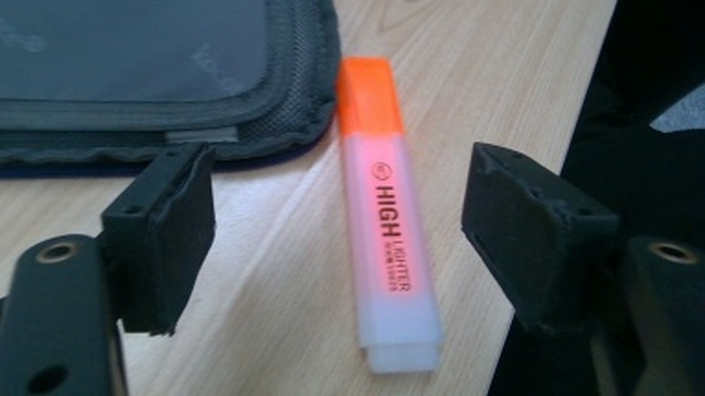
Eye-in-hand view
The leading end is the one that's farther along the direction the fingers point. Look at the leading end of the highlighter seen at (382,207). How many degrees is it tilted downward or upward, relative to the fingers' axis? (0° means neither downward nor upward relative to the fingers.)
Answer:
47° upward.
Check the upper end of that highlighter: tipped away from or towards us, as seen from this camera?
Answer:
Away from us.
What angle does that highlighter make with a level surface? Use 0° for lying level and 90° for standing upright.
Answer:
2°.
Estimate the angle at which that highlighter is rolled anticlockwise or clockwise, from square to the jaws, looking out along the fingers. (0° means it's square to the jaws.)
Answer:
5° anticlockwise.
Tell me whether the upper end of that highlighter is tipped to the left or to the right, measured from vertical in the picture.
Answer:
To the left.
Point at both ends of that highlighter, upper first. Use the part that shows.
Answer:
(360,55) and (406,371)
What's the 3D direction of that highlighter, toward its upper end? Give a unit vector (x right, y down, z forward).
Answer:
(-0.10, -0.93, 0.37)
